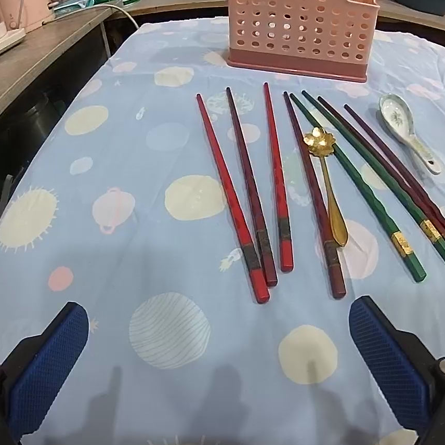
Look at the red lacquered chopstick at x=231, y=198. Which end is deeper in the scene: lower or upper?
The upper end.
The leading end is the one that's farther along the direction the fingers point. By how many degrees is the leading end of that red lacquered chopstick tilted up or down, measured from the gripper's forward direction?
Up by 33 deg.
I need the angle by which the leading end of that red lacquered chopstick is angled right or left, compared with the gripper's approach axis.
Left by 13 deg.
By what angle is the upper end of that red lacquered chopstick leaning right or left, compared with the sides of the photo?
Left by 18 deg.
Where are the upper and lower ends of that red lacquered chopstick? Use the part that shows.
x=197, y=94 and x=264, y=302
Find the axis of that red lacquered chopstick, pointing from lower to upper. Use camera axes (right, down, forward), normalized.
[-0.21, -0.76, 0.61]
